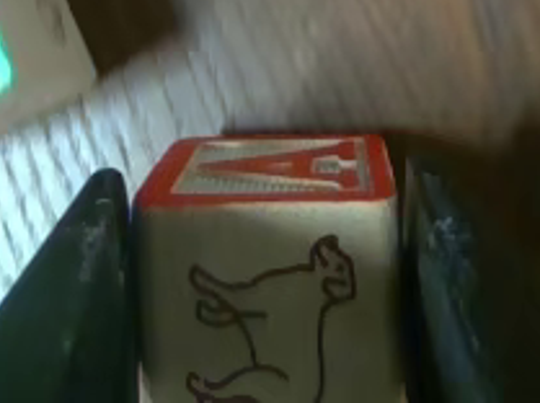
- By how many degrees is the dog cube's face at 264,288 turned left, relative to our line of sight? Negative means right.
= 3
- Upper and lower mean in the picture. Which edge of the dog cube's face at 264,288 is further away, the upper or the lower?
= The lower edge
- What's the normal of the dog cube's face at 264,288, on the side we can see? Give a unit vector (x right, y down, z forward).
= [-0.04, 0.23, -0.97]
